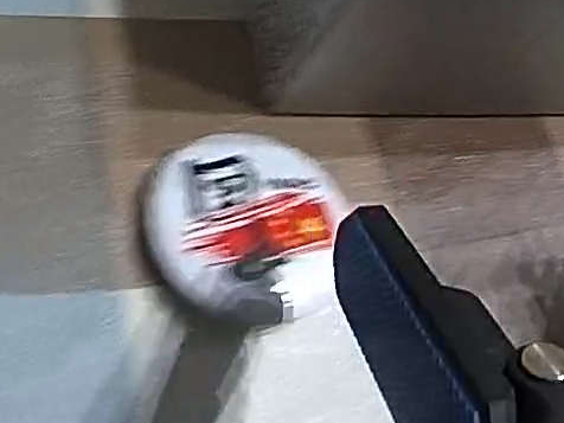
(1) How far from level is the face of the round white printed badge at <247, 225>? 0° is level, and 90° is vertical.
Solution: 5°
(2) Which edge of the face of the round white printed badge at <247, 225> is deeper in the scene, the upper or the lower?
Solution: upper
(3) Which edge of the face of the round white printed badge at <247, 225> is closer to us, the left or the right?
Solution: left
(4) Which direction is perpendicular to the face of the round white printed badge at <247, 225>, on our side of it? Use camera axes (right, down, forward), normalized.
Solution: x=0.32, y=-0.41, z=-0.85
